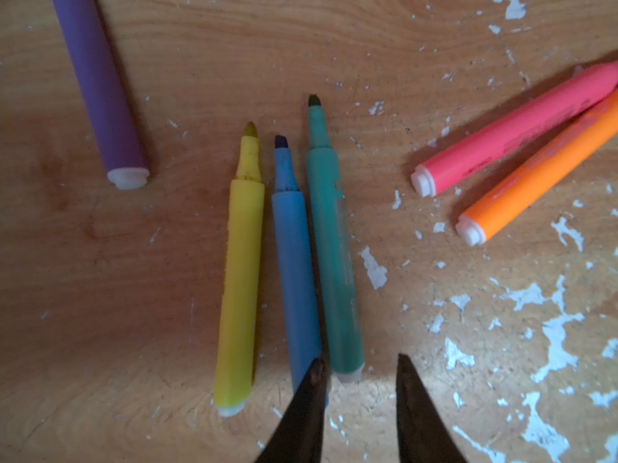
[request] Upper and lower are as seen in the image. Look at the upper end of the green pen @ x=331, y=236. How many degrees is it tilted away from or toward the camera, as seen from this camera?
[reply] 0 degrees
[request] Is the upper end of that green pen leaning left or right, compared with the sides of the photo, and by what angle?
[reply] Left by 7 degrees
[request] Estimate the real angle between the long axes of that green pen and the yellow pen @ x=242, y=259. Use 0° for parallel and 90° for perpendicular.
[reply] 12 degrees
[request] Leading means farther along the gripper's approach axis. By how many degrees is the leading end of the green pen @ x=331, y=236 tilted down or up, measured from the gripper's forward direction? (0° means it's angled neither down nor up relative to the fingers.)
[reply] Up by 61 degrees
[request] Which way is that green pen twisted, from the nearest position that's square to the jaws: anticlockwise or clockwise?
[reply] Anticlockwise
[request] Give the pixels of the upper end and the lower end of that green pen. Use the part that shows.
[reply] x=313, y=94 and x=350, y=383
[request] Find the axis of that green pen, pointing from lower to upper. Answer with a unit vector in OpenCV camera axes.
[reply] x=-0.13, y=-0.99, z=0.03
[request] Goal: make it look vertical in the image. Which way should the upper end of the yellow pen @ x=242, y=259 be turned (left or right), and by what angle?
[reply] Turn it left by 4 degrees
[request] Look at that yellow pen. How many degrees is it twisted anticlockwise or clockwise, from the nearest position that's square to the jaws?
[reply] Clockwise by 4 degrees
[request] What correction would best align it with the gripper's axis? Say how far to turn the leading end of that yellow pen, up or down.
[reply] Turn it down by 62 degrees
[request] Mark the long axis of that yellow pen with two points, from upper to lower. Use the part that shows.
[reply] x=252, y=122 and x=231, y=416
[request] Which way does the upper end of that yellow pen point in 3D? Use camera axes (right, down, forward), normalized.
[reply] x=0.07, y=-1.00, z=-0.02
